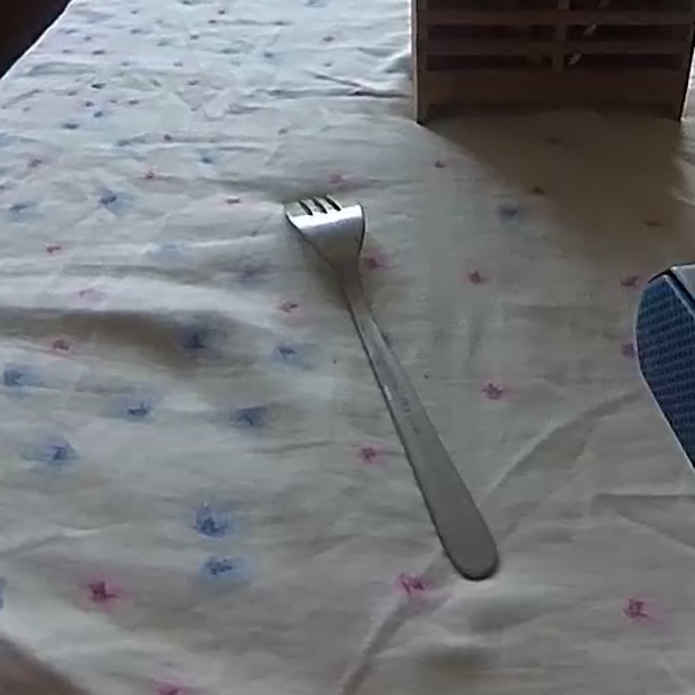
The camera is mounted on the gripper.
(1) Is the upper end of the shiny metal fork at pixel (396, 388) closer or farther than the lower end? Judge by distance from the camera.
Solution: Farther.
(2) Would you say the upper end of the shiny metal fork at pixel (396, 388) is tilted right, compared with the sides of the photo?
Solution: Nope.
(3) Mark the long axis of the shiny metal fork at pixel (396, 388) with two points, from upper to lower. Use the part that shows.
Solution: (310, 194) and (483, 580)
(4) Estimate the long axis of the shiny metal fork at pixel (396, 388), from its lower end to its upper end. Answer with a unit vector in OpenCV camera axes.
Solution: x=-0.28, y=-0.69, z=0.67
